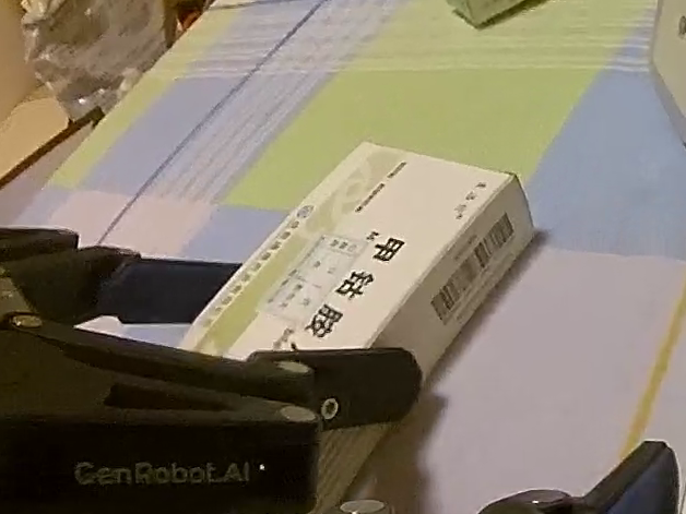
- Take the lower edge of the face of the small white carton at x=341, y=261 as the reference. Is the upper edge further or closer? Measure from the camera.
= further
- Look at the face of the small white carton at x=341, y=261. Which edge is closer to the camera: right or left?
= right
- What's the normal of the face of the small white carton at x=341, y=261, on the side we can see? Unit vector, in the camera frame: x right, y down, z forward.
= [-0.40, -0.70, -0.59]
